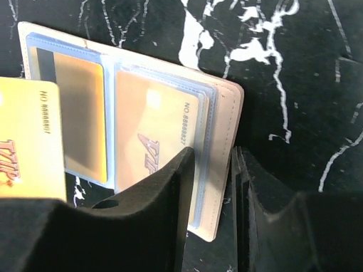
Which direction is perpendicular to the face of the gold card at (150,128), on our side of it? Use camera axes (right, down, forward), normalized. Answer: [-0.50, 0.36, -0.79]
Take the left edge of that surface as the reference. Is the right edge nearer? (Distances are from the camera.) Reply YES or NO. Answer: YES
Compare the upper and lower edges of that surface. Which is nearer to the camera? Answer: upper
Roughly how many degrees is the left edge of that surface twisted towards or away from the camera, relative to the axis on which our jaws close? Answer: 23 deg away
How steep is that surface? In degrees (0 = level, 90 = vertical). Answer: 3 deg
